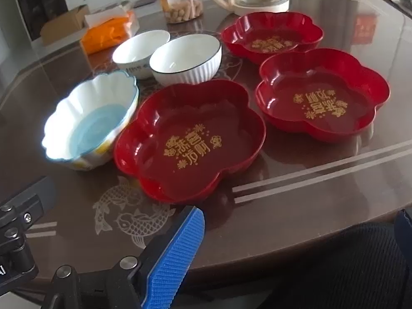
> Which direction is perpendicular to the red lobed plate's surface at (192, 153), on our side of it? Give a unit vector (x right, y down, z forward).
(-0.24, -0.59, -0.77)
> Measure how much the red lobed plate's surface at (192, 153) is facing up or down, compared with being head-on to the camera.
38° up
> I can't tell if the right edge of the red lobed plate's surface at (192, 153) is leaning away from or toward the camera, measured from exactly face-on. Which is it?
toward
